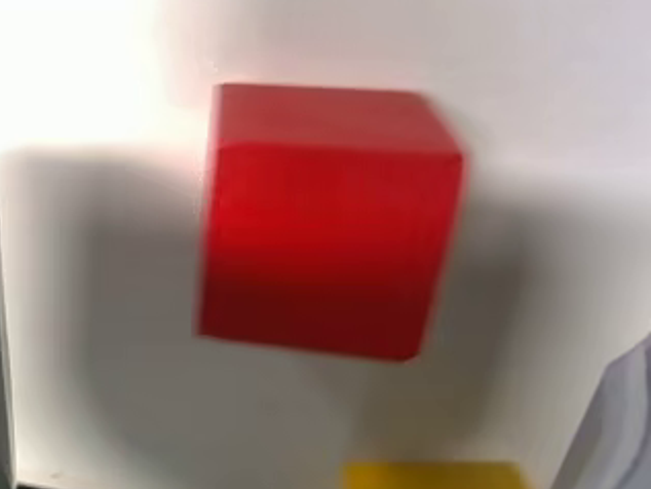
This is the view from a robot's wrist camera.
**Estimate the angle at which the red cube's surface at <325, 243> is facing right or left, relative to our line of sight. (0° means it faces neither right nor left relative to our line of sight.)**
Right by 8°.

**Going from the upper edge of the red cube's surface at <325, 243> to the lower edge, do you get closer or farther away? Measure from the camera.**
Farther away.

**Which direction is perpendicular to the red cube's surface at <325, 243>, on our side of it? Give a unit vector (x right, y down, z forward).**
(0.12, 0.41, -0.90)

